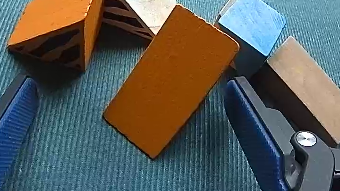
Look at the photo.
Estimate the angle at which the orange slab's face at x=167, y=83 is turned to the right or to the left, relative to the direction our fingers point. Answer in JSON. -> {"direction": "left", "degrees": 26}
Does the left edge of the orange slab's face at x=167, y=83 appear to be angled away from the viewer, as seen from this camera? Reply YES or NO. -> YES
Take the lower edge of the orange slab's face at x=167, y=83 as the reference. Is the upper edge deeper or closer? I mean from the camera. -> closer
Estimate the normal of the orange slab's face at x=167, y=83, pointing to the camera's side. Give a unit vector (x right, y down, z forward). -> x=-0.27, y=0.23, z=-0.94
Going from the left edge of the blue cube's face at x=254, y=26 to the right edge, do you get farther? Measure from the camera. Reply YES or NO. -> YES
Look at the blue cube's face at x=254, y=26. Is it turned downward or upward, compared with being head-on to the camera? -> up
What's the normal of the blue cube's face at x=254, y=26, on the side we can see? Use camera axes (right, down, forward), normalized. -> x=0.20, y=-0.38, z=-0.90
